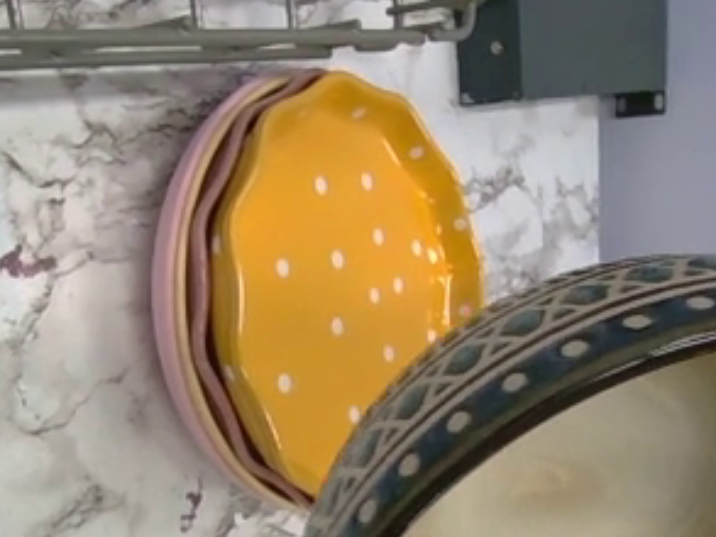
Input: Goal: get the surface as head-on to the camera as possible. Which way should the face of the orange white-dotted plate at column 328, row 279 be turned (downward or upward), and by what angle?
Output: turn it 8 degrees down
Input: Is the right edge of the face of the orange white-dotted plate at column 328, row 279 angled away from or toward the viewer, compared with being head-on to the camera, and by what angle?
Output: 53 degrees away
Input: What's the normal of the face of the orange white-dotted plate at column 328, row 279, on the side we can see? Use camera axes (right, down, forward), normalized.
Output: x=0.81, y=-0.09, z=-0.58
